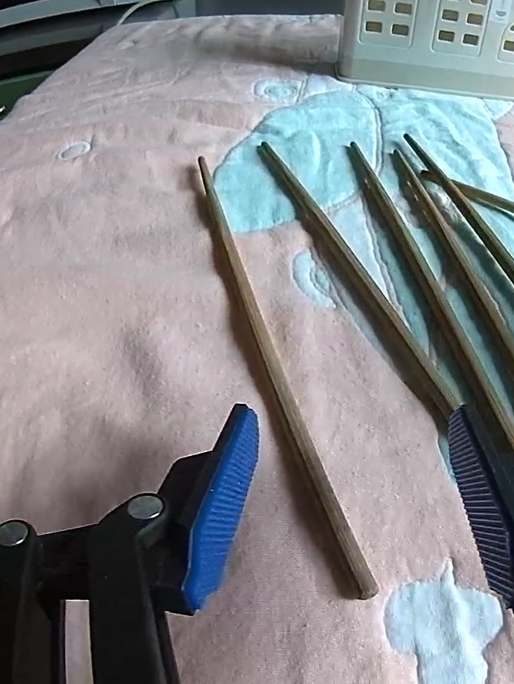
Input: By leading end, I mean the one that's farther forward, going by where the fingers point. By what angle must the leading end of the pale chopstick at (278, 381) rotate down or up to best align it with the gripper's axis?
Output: turn it 34° down
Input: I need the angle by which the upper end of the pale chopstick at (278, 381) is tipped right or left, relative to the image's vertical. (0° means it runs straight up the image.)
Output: 21° left
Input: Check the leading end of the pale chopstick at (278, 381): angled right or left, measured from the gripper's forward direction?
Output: left
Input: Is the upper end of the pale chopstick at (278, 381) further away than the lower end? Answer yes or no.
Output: yes
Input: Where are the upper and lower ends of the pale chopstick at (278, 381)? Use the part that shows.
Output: (199, 157) and (372, 597)
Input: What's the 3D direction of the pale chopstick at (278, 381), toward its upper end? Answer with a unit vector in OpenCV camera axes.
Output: x=-0.28, y=-0.75, z=0.60
